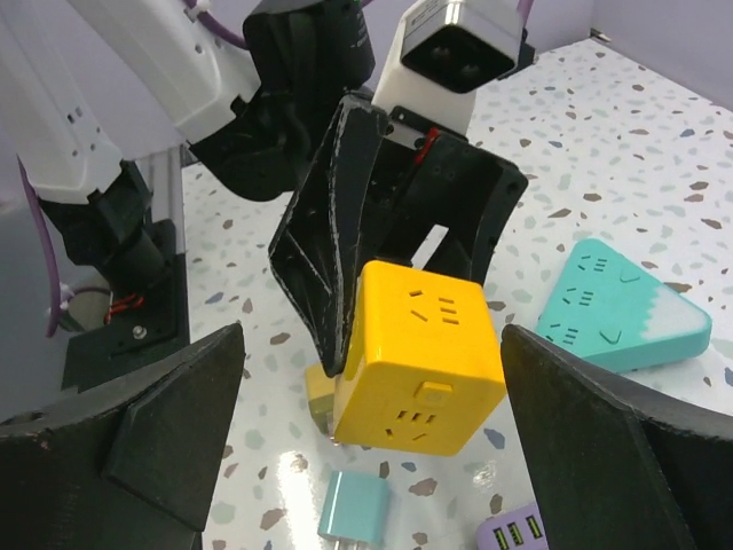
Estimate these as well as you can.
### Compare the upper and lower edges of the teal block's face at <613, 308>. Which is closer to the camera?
the lower edge

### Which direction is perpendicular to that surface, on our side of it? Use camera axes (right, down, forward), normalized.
[-0.33, -0.70, -0.63]

